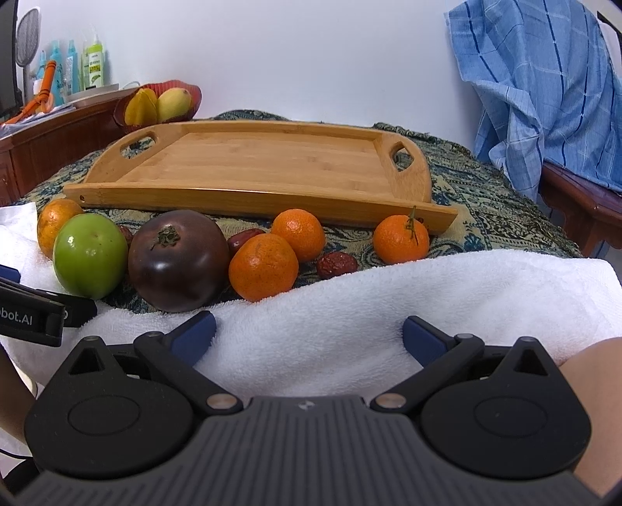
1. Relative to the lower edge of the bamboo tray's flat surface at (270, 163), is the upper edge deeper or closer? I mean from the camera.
Deeper.
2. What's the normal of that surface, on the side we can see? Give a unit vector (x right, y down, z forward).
[0.06, -0.80, -0.59]
